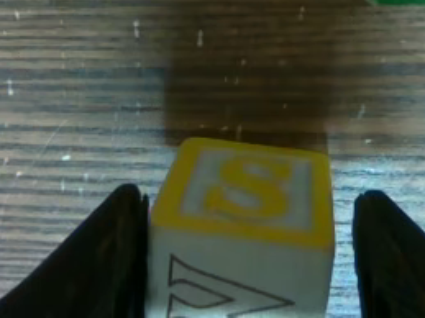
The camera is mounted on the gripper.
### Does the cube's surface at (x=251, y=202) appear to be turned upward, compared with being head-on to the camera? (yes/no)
yes

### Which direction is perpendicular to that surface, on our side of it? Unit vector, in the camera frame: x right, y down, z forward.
[0.04, -0.82, -0.58]

